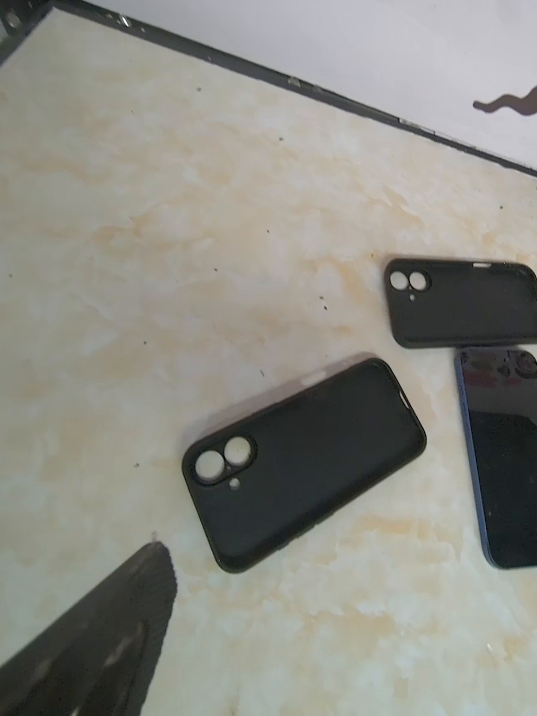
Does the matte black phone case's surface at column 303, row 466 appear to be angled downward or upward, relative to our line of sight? Upward.
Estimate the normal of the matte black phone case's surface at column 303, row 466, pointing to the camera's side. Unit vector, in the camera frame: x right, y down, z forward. x=0.04, y=-0.38, z=-0.93
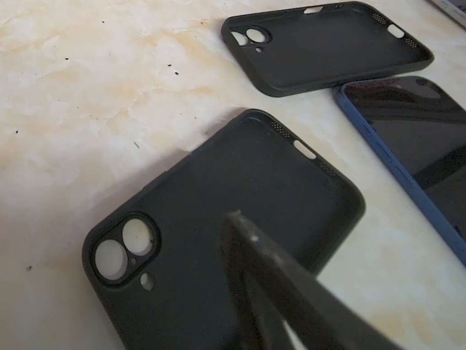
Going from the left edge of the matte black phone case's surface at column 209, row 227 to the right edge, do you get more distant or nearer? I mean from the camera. More distant.
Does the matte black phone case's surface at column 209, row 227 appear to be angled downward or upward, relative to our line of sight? Upward.
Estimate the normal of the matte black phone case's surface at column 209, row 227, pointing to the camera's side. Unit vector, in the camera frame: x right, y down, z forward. x=0.38, y=-0.43, z=-0.82
